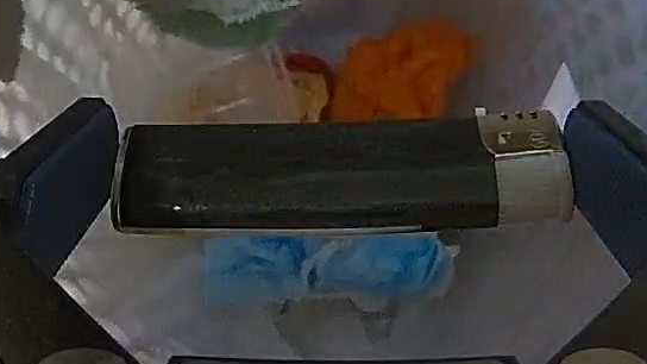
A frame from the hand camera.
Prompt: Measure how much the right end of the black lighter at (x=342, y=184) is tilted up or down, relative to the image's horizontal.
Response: up by 1 deg

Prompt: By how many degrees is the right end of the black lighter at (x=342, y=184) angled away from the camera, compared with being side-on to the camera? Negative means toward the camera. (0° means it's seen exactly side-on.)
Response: 3

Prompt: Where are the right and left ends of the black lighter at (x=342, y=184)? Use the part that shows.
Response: (x=571, y=172) and (x=113, y=182)

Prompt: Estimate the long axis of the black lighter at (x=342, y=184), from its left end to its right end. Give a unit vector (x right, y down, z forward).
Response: [1.00, -0.02, 0.03]

